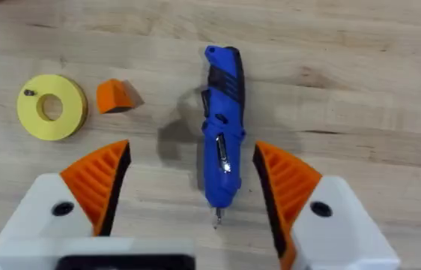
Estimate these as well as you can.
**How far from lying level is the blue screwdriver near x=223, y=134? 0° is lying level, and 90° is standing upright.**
2°

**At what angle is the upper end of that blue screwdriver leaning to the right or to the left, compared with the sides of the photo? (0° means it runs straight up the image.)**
2° right

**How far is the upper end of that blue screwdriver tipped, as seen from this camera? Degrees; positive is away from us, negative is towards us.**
-4

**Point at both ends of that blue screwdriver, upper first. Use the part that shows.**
x=226, y=45 and x=220, y=224

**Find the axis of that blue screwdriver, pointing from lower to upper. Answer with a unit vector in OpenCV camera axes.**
[0.03, -1.00, -0.06]

